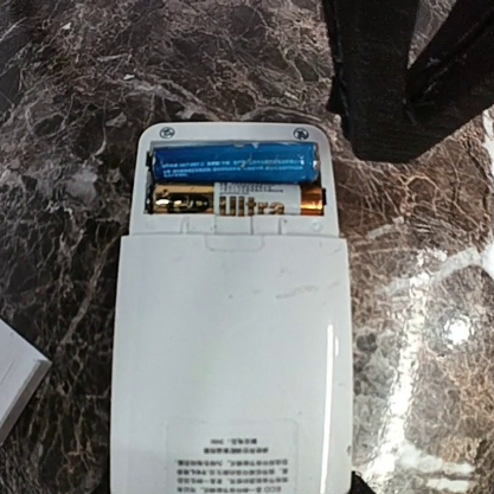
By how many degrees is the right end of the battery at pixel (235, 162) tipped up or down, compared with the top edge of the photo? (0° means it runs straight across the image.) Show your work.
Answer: Ends: right (319, 163); left (152, 165)
Result: Up by 1 deg
